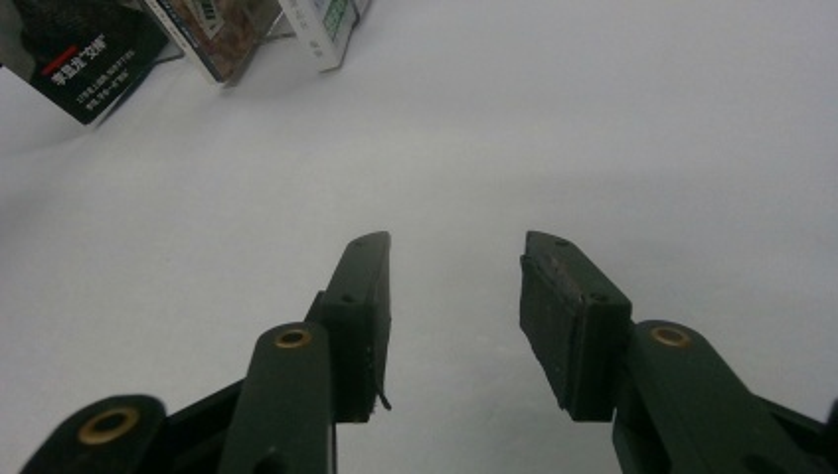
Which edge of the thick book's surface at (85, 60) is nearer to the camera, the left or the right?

left

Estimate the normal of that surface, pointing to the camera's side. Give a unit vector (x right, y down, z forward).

x=0.80, y=0.25, z=-0.54

